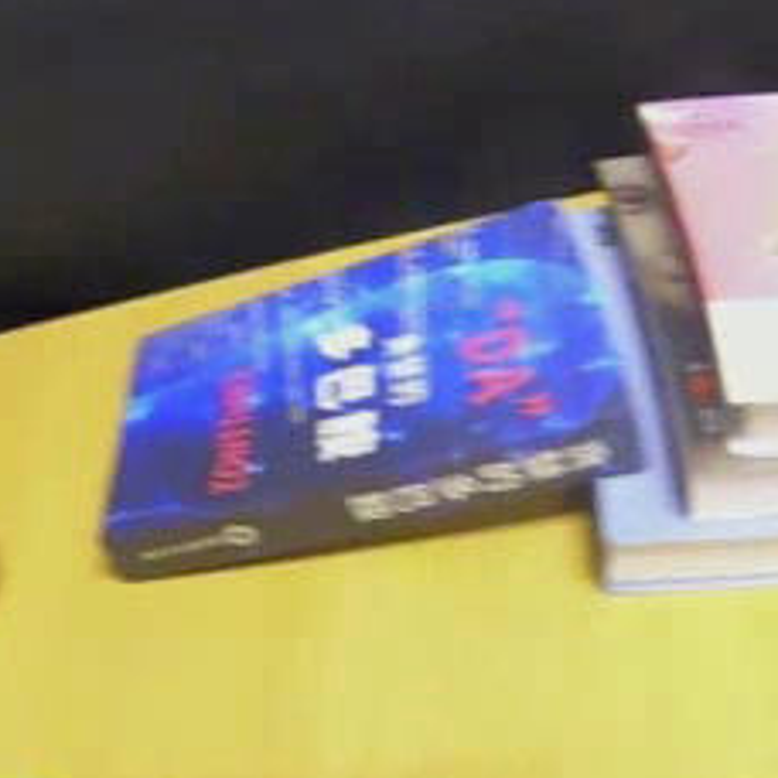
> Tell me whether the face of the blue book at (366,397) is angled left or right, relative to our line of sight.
left
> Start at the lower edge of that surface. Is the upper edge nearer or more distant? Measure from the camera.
more distant
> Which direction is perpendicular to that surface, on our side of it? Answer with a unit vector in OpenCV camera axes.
[-0.34, -0.70, -0.63]
